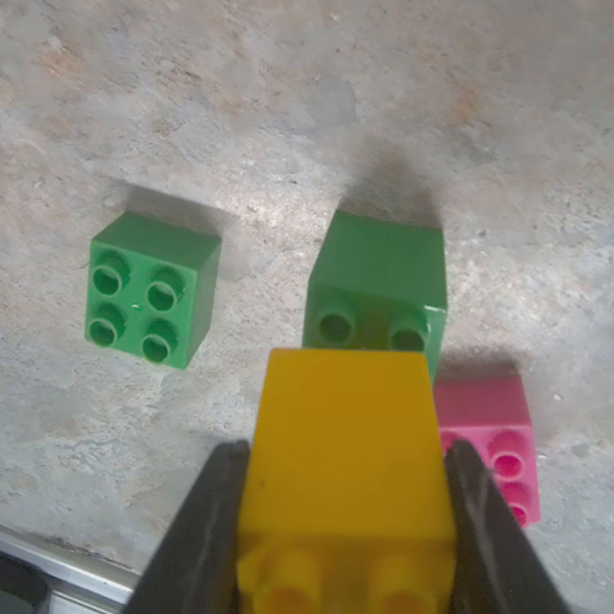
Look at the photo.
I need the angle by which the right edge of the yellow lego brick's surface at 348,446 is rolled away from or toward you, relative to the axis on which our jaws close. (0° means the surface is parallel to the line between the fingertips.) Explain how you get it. Normal (right, down, forward): [0.00, -0.80, -0.59]
Line between the fingertips: [1.00, 0.02, -0.06]
Result: away from me by 2°
